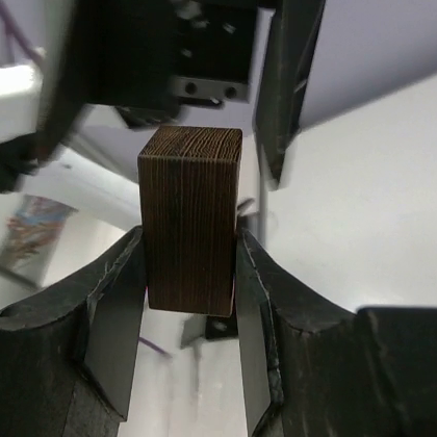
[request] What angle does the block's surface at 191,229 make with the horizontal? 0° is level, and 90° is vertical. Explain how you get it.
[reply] Normal (right, down, forward): [-0.10, 0.53, -0.84]
Up: [-0.58, -0.51, -0.64]
Result: 71 deg
